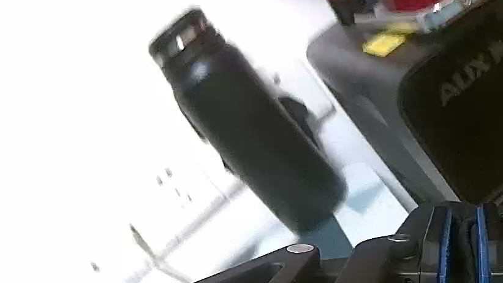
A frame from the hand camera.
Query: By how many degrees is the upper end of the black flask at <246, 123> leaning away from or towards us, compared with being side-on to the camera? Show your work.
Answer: Ends: upper <170, 24>; lower <329, 216>
Axis, lower to upper (right, down, forward): (-0.65, -0.73, -0.20)
Result: Towards us by 10 degrees.
